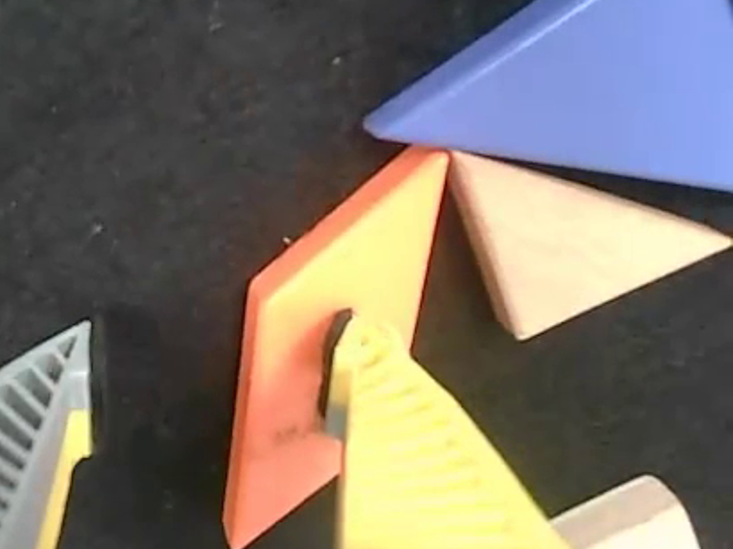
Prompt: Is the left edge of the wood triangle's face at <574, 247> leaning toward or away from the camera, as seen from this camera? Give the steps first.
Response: Normal (right, down, forward): [0.26, 0.43, -0.86]
Result: Toward the camera

